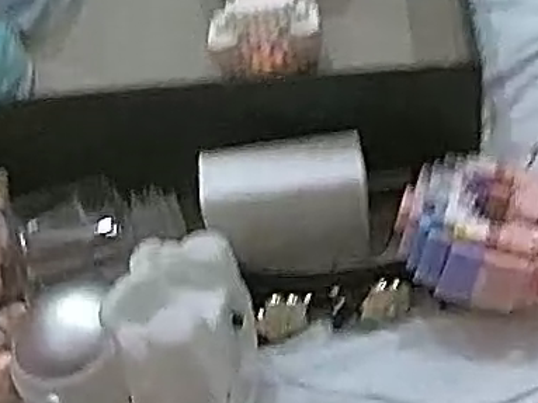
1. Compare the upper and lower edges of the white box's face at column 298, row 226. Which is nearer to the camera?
upper
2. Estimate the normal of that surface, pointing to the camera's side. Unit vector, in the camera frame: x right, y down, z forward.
(0.07, 0.59, -0.80)
